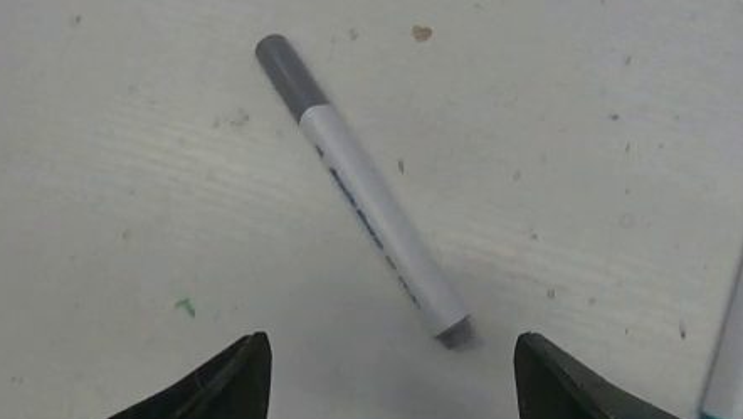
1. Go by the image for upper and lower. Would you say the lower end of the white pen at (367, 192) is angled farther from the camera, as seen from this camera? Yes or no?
no
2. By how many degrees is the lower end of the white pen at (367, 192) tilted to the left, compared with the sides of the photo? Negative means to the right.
-33
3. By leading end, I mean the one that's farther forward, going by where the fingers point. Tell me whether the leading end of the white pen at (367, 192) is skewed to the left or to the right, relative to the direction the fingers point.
left
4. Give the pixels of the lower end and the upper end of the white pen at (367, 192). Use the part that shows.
(465, 341) and (264, 37)
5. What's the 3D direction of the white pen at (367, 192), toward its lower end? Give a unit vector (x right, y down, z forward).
[0.55, 0.83, -0.12]
